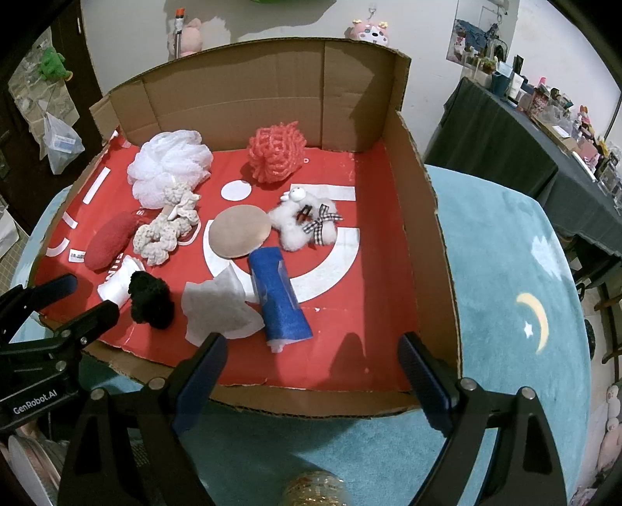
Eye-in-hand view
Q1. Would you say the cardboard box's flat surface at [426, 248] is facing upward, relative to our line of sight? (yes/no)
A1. Yes

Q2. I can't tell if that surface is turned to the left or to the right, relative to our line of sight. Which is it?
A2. Left

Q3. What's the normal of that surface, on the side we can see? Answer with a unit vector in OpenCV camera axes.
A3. (-1.00, -0.08, 0.02)

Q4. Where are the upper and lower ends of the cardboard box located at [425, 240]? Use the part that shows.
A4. [385, 112] and [440, 373]

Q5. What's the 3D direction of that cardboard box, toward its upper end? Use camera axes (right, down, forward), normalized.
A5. (0.08, -0.85, 0.53)

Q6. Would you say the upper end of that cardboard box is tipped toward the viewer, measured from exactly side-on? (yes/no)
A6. No

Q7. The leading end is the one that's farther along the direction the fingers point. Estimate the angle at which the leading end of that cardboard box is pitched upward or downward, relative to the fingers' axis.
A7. 47 degrees up

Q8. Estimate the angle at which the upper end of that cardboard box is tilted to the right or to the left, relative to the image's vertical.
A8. 12 degrees left

